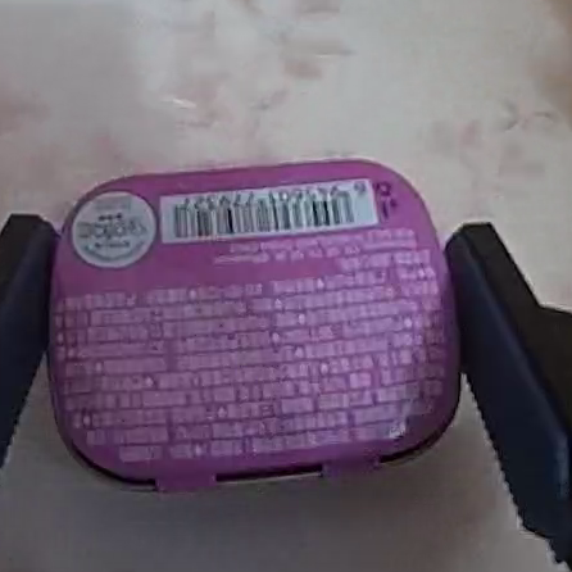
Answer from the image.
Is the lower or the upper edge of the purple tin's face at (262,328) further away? the upper edge
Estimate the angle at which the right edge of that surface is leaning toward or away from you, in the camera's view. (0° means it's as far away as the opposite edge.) away from me by 1°
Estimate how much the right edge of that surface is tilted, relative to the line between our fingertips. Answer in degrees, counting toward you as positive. 1
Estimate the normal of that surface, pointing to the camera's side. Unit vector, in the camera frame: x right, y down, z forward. (0.04, -0.31, -0.95)
